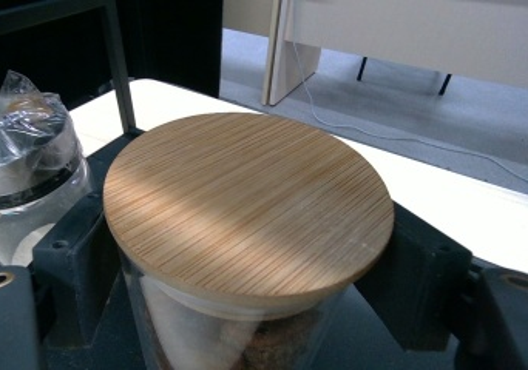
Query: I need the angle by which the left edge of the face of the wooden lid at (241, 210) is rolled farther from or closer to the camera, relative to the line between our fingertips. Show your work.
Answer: Normal (right, down, forward): (0.22, -0.72, -0.66)
Line between the fingertips: (0.98, 0.01, 0.19)
Result: Closer by 5 degrees
